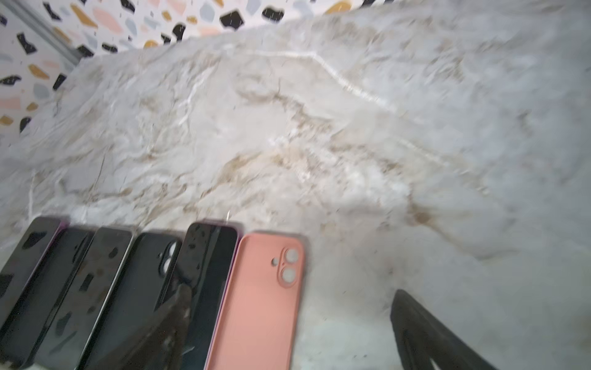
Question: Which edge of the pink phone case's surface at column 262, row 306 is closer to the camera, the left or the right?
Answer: right

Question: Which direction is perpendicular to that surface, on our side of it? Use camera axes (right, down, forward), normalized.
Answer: x=-0.22, y=-0.44, z=-0.87

